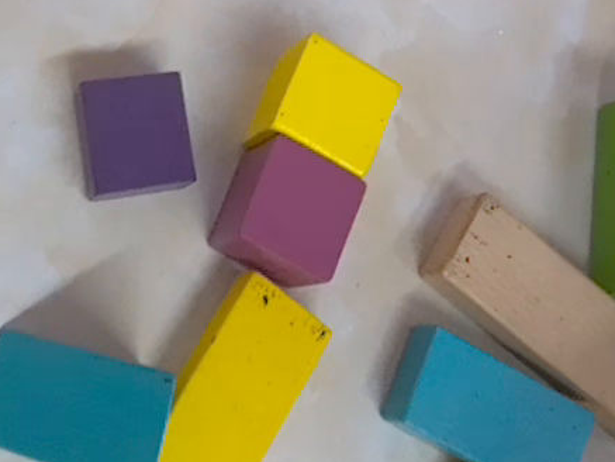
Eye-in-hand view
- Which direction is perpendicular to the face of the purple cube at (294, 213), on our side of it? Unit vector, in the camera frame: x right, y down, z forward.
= [0.41, -0.08, -0.91]
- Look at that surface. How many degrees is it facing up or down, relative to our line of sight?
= 6° up.
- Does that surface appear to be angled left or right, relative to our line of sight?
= Right.
